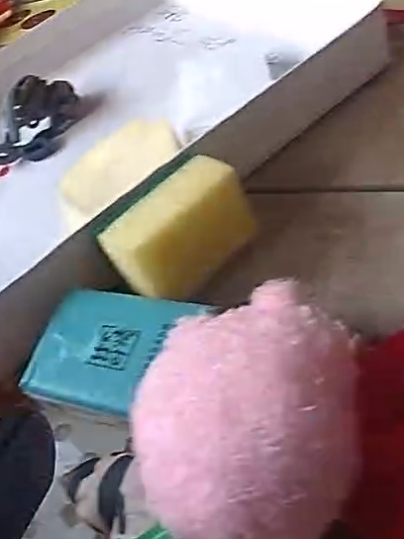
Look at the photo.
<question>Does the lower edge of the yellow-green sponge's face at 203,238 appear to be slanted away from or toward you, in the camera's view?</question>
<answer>Away from me.</answer>
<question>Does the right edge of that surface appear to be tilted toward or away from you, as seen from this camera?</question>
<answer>Away from me.</answer>
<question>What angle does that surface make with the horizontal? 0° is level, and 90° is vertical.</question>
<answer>81 degrees.</answer>
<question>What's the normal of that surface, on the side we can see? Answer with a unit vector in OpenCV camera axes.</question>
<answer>[0.56, 0.34, -0.76]</answer>
